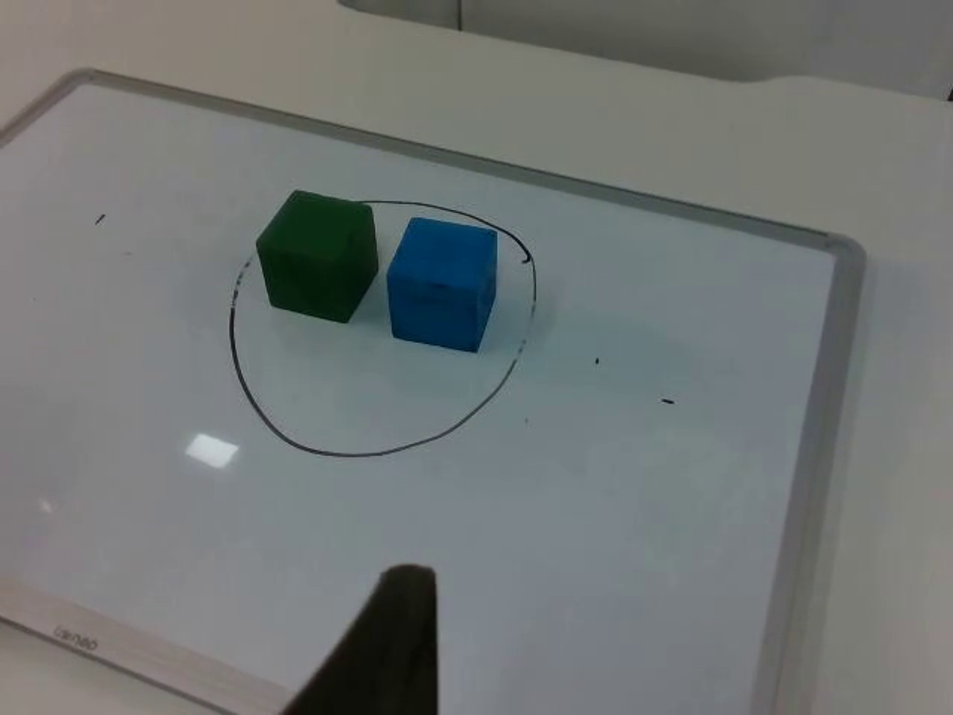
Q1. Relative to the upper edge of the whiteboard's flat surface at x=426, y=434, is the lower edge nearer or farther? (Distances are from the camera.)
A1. nearer

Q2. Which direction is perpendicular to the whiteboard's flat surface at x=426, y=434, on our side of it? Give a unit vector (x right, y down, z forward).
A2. x=0.01, y=-0.68, z=-0.73

